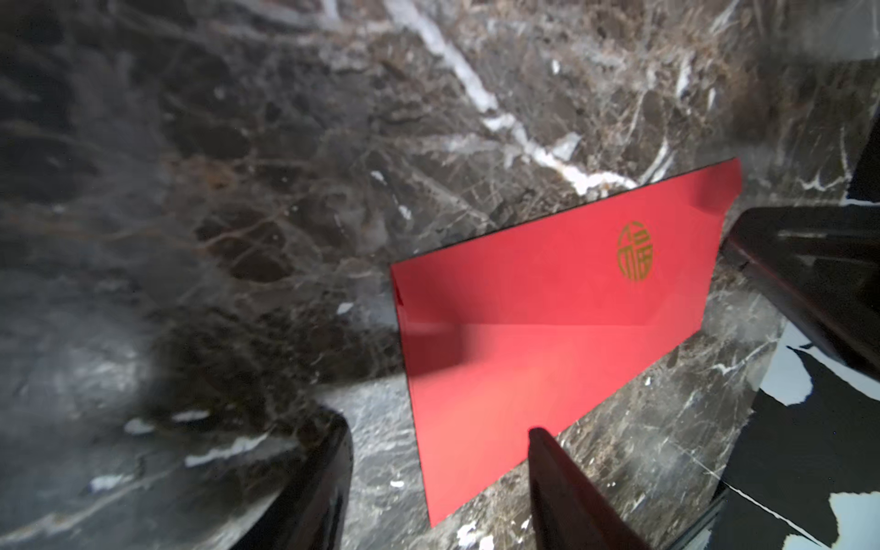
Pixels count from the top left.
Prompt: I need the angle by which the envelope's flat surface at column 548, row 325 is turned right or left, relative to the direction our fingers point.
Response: right by 29 deg

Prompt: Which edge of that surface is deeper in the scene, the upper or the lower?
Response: lower

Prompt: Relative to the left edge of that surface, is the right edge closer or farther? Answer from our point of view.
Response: farther

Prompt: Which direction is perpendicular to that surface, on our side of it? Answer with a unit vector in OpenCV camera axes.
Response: x=0.51, y=0.31, z=-0.81

